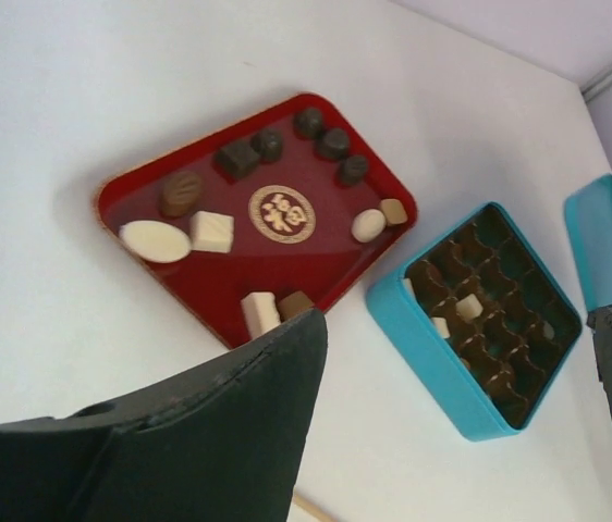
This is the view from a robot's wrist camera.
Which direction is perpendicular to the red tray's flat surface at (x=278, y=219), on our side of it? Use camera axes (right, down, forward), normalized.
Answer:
x=0.39, y=-0.37, z=-0.85
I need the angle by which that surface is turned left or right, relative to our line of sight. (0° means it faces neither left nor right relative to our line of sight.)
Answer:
23 degrees right.
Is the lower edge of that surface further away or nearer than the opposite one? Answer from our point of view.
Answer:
Nearer.
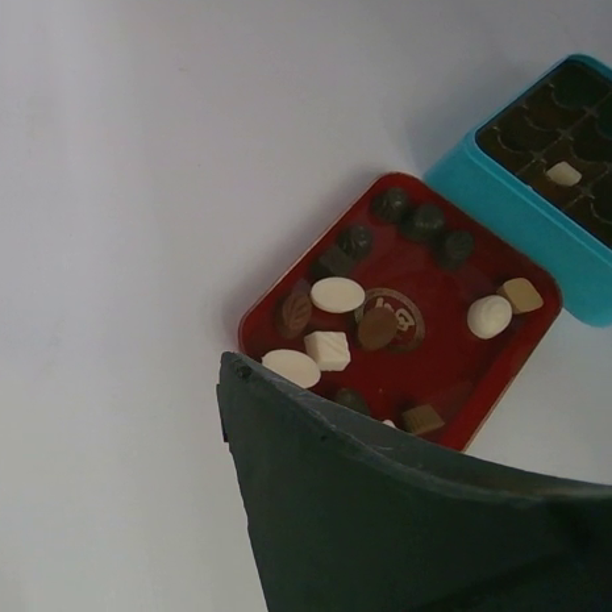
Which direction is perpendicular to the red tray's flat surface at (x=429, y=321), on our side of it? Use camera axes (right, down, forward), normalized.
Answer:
x=0.44, y=-0.40, z=-0.80
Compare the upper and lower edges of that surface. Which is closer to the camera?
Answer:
Lower.
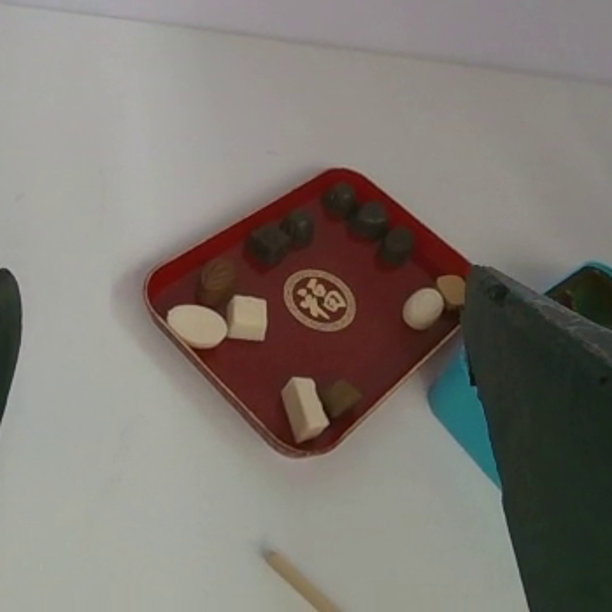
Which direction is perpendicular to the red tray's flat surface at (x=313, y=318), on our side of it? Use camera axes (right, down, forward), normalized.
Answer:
x=0.31, y=-0.58, z=-0.76
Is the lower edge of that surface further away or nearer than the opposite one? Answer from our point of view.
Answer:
Nearer.
